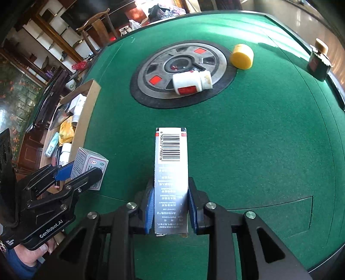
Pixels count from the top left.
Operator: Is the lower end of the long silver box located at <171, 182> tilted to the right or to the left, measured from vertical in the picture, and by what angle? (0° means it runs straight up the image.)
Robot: 2 deg to the left
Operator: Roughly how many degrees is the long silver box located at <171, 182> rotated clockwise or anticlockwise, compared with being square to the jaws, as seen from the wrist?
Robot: 2 deg clockwise
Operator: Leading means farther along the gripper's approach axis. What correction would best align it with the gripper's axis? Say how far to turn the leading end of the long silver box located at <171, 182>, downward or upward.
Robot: Turn it 60 deg downward
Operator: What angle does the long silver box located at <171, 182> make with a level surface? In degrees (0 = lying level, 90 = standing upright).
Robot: 4 deg
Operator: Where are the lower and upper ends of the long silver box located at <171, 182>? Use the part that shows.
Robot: <170, 236> and <173, 127>
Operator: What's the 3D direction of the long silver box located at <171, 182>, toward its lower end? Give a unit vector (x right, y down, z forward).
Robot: x=-0.02, y=0.95, z=-0.31
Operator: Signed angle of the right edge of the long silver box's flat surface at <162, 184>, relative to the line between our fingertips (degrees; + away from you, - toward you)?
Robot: 1
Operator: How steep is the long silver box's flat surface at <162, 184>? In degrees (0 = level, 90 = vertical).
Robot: 21 deg
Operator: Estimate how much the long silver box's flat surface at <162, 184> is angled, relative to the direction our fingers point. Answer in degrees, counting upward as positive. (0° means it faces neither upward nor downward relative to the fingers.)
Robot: 30
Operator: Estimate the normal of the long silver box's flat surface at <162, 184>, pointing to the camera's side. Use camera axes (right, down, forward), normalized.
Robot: x=0.03, y=-0.31, z=-0.95
